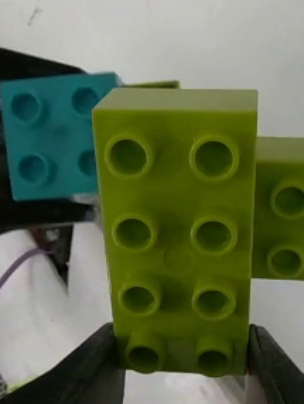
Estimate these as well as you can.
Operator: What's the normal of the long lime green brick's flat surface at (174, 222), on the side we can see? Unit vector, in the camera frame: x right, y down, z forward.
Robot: x=-0.18, y=0.39, z=-0.90
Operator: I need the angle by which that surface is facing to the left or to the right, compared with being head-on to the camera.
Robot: left by 9 degrees
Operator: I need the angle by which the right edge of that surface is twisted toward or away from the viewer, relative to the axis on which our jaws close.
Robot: toward by 5 degrees
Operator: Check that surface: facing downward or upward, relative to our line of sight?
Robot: down
